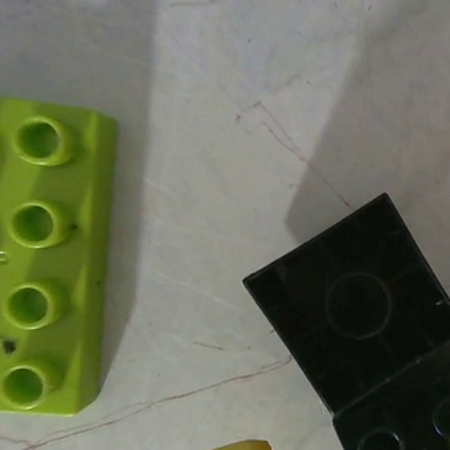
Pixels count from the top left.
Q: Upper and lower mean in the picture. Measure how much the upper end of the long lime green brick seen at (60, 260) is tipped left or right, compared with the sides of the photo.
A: right by 3°
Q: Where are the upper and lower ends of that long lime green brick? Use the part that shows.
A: (67, 106) and (53, 415)
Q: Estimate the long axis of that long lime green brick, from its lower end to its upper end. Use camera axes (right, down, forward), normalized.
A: x=0.08, y=-1.00, z=-0.03
